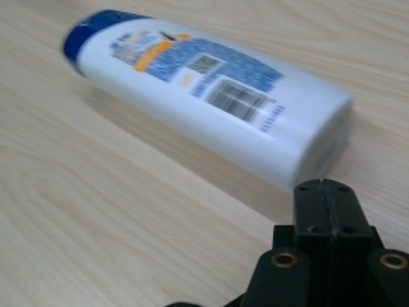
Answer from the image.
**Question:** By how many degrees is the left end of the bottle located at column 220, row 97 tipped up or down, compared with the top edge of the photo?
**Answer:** Up by 26°

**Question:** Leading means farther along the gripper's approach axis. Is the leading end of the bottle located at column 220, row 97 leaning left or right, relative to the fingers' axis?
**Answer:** Left

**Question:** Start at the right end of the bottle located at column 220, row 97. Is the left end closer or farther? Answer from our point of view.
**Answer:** Farther

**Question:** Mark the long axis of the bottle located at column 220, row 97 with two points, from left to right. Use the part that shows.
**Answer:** column 70, row 22 and column 339, row 156

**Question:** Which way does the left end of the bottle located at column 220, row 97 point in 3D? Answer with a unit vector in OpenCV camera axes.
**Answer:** [-0.69, -0.42, 0.59]

